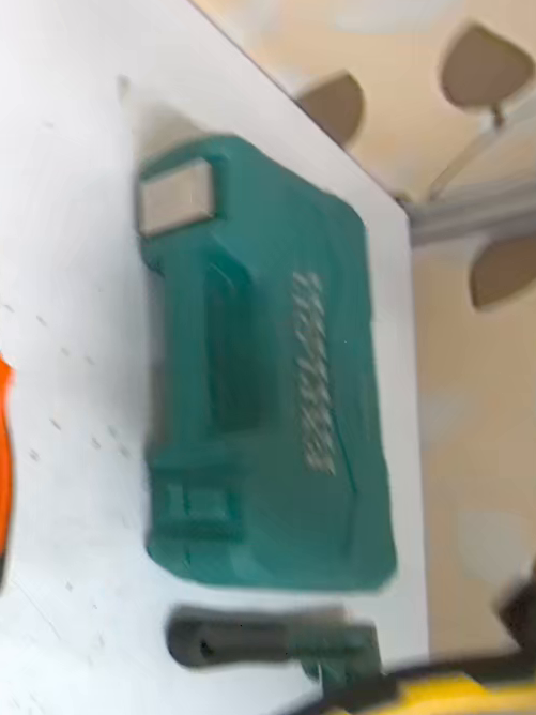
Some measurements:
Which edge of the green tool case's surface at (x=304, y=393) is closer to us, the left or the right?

left

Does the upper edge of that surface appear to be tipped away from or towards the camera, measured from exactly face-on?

away

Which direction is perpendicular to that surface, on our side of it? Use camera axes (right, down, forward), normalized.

x=0.89, y=-0.14, z=-0.42

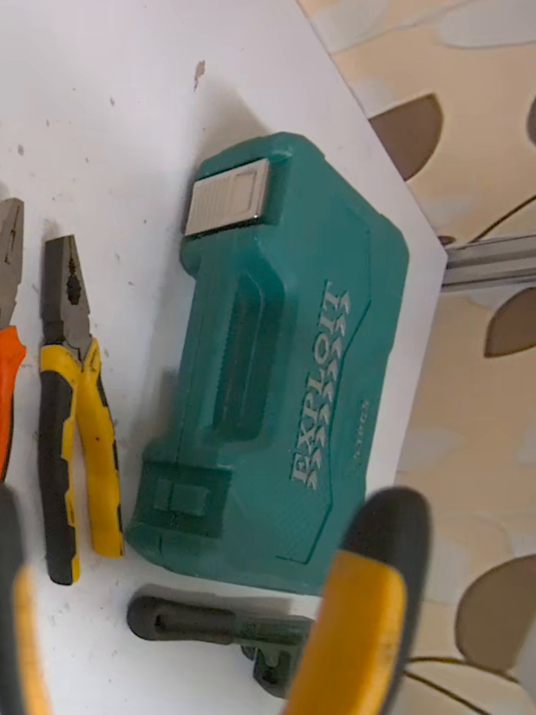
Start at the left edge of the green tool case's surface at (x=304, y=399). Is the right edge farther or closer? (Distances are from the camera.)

farther

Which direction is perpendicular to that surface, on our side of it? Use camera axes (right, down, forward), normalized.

x=0.90, y=0.00, z=-0.43

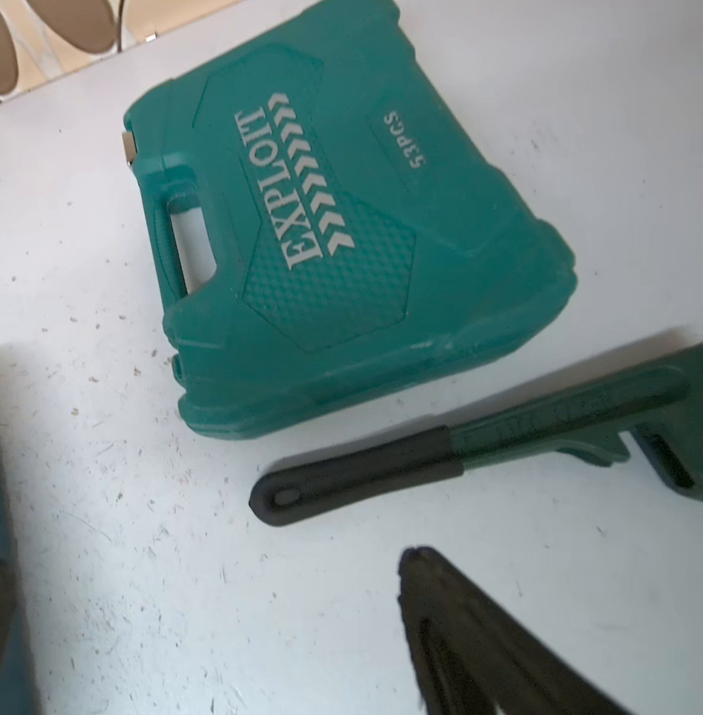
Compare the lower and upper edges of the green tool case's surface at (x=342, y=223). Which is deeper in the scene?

upper

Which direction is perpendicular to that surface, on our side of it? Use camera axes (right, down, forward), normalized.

x=0.02, y=-0.34, z=-0.94

